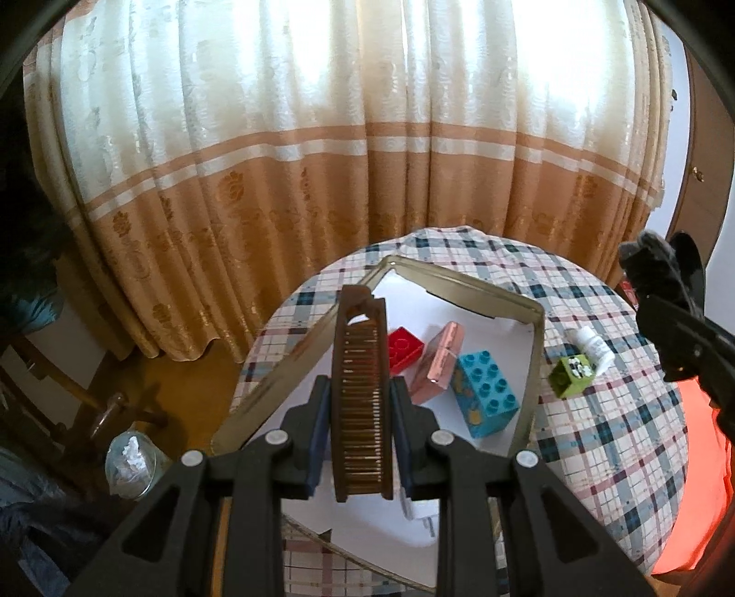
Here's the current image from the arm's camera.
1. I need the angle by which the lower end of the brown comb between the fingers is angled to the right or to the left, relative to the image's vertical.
0°
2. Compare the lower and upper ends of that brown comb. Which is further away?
upper
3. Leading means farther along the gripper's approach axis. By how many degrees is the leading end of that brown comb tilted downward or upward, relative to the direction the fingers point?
43° up
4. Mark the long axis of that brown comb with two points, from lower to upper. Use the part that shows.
(361, 502) and (361, 284)
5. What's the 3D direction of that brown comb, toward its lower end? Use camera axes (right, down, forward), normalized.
[0.01, 0.82, -0.57]
